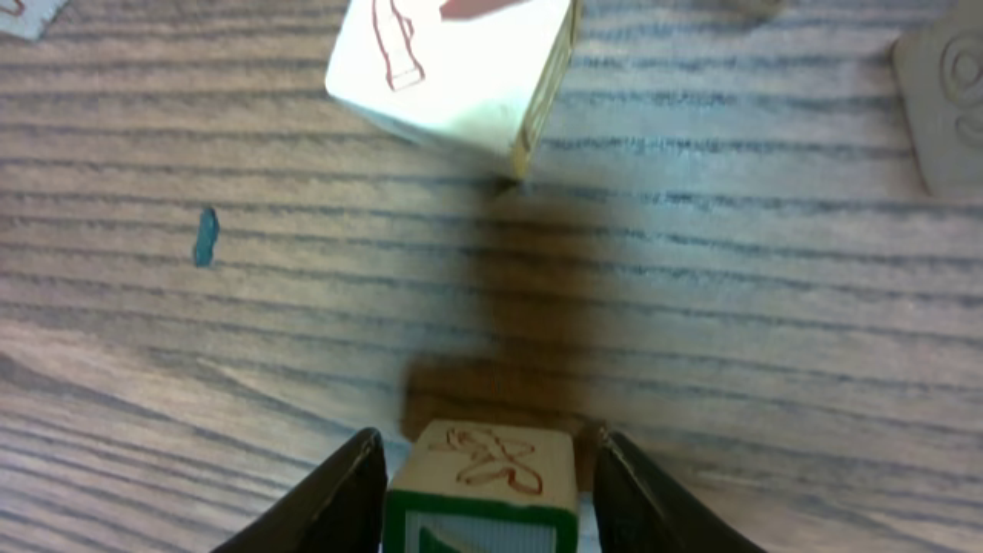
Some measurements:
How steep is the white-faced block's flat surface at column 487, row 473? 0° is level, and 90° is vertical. 88°
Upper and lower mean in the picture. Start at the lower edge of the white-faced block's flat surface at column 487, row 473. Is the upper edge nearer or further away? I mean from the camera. further away
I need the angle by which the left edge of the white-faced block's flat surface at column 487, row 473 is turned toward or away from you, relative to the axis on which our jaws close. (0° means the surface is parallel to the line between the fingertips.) toward by 3°
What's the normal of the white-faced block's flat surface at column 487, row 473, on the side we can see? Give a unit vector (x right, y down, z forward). (0.06, -0.99, -0.11)
